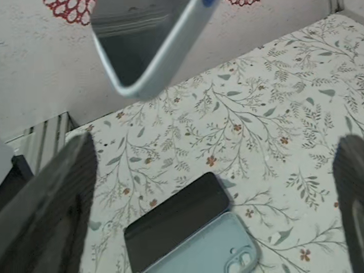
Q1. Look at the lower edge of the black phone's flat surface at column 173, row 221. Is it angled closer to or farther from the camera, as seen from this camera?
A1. closer

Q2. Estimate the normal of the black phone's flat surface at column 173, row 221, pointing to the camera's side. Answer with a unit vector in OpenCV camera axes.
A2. [-0.27, -0.71, -0.65]

